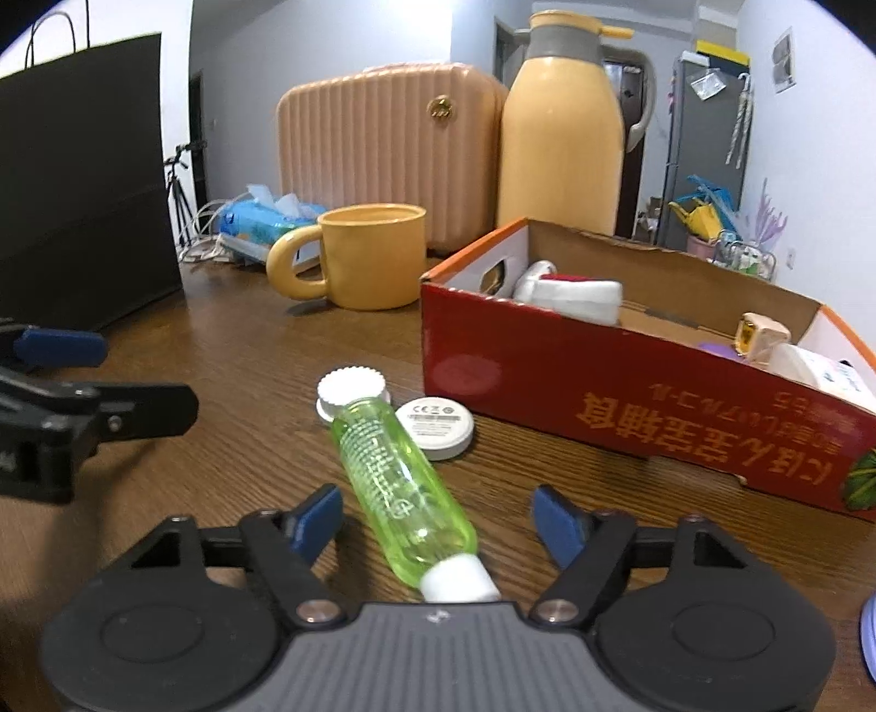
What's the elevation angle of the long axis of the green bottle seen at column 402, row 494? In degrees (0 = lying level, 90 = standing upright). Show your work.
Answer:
Ends: upper column 335, row 370; lower column 474, row 613
Axis, lower to upper (right, down, forward): [-0.45, -0.48, 0.75]
Up: [0.02, -0.87, -0.50]
Result: 2°
